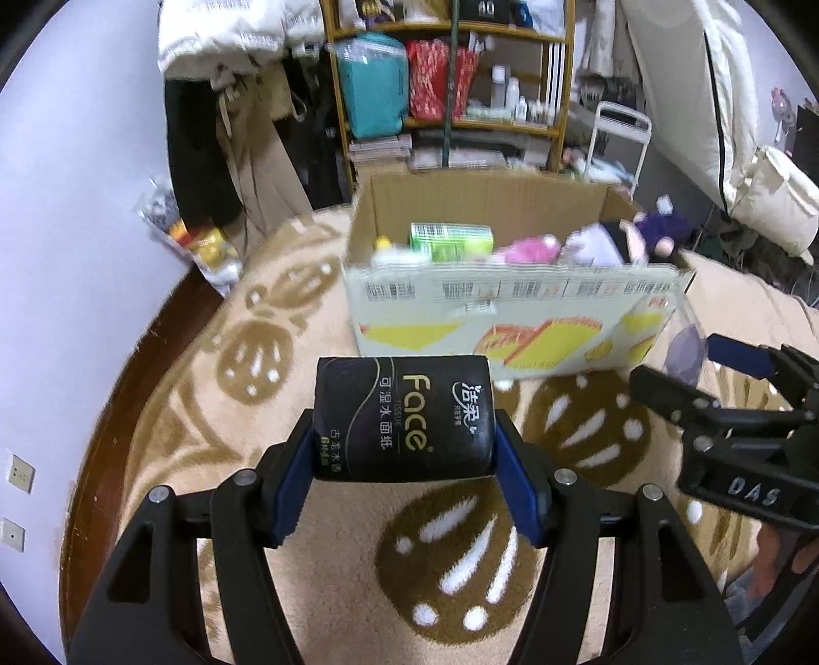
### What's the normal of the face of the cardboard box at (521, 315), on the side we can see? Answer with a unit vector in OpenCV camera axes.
[0.04, 0.77, -0.64]

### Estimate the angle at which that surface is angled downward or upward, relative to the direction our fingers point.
35° down

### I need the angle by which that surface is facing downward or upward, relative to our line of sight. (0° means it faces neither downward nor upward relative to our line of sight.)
50° down

